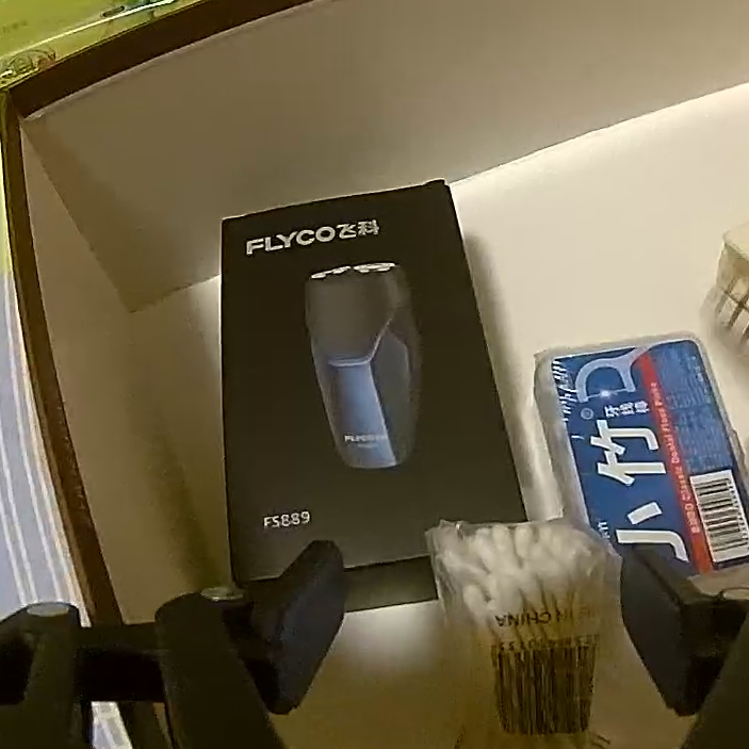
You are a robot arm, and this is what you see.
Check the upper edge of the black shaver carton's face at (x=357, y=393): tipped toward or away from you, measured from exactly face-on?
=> away
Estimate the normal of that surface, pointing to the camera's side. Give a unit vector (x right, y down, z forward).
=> [-0.09, -0.50, -0.86]
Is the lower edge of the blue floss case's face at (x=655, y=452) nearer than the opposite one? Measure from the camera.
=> yes
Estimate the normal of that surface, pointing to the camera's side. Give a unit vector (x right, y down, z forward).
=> [-0.10, -0.51, -0.85]
